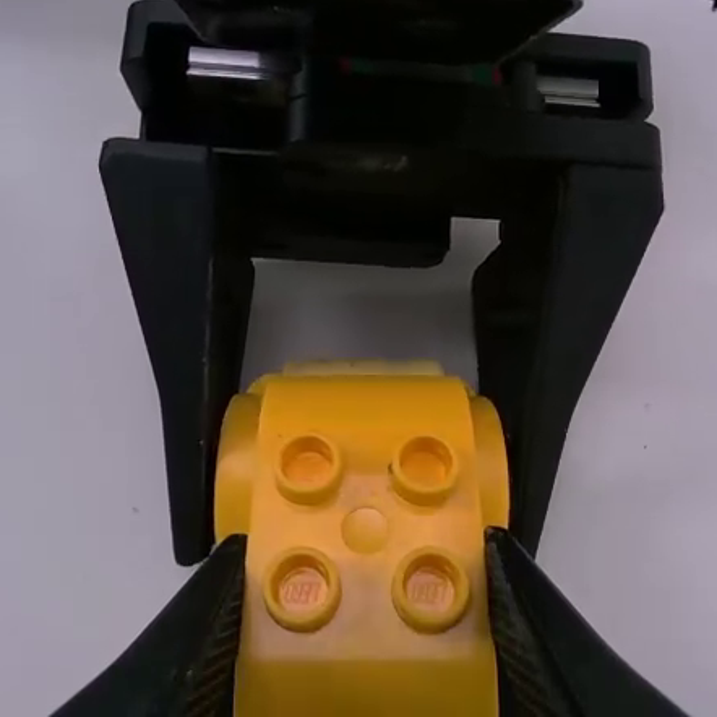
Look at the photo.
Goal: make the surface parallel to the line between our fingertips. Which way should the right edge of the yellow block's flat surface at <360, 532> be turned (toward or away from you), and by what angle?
turn it toward me by 1°
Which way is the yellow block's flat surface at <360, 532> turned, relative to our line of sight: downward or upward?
upward
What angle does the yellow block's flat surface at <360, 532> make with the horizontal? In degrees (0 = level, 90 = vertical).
3°
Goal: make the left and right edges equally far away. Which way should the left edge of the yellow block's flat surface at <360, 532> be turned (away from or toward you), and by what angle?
0°
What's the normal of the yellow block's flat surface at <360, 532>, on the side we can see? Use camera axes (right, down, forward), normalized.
x=0.00, y=-0.48, z=-0.88
